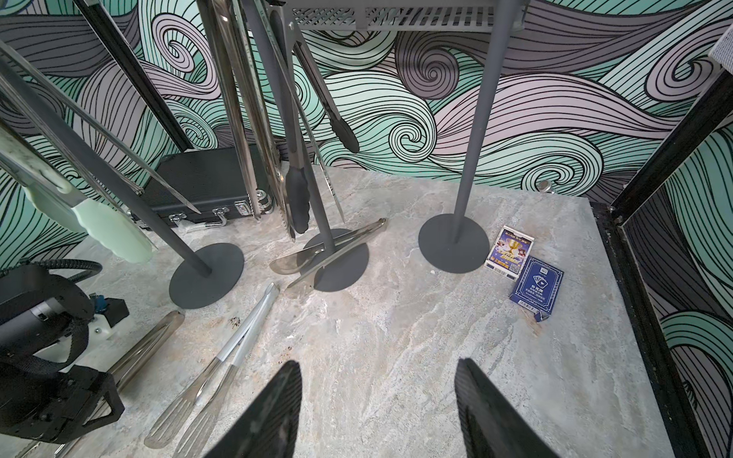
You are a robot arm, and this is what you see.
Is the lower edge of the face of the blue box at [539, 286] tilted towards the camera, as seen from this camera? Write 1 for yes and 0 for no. 1
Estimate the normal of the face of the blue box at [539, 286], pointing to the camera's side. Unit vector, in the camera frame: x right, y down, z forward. x=-0.08, y=-0.64, z=-0.77
